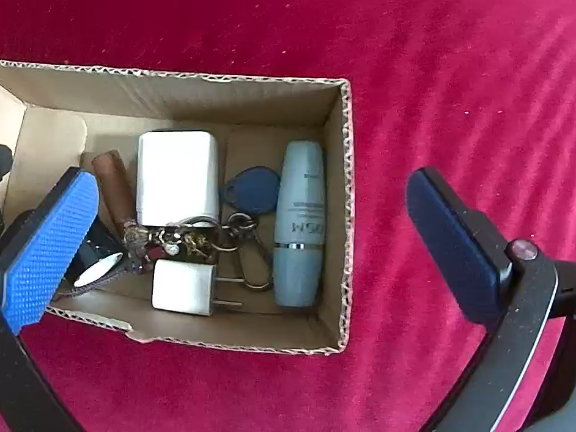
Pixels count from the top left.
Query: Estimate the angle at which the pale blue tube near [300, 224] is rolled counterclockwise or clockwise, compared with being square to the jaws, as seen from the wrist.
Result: 4 degrees clockwise
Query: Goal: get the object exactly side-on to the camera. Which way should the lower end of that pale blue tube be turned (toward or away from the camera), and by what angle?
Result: turn it 3 degrees away from the camera
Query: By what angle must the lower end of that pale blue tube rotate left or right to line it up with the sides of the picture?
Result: turn it 2 degrees right
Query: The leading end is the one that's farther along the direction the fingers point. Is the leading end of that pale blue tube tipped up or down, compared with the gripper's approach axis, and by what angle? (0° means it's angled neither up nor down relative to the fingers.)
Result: 48 degrees up
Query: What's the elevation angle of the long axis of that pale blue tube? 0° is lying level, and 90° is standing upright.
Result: 2 degrees
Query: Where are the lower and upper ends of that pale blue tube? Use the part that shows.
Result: [295, 308] and [302, 140]
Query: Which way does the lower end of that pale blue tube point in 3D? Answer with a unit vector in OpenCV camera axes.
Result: (-0.03, 1.00, -0.07)
